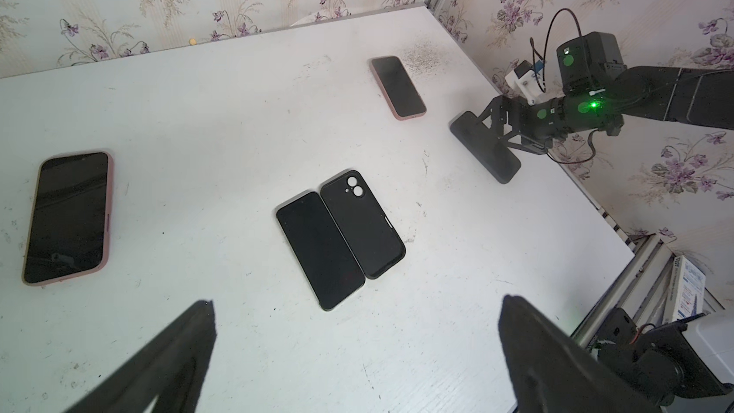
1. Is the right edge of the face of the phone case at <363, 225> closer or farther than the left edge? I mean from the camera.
Farther
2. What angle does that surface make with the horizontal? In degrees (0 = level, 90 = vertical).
0 degrees
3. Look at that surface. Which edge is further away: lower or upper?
Upper
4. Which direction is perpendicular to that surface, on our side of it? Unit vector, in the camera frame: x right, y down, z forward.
(0.28, -0.36, -0.89)
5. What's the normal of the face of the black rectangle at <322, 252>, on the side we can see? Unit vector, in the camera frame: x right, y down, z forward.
(0.27, -0.34, -0.90)
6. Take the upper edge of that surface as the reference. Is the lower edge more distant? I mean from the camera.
No
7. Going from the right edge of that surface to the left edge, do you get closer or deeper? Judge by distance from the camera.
Closer
